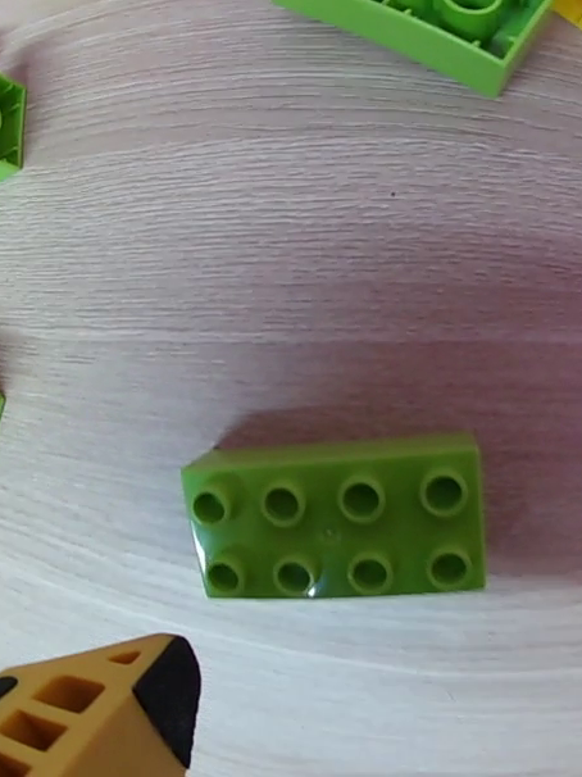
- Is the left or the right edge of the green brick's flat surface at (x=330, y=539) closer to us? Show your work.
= Normal (right, down, forward): x=-0.25, y=0.12, z=-0.96
Result: right
